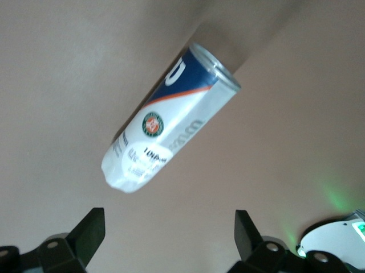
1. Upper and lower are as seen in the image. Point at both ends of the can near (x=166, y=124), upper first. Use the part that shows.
(x=220, y=62) and (x=111, y=186)
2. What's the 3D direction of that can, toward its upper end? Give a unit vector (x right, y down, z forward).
(0.63, -0.66, -0.40)
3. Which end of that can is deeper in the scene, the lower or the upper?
the lower end
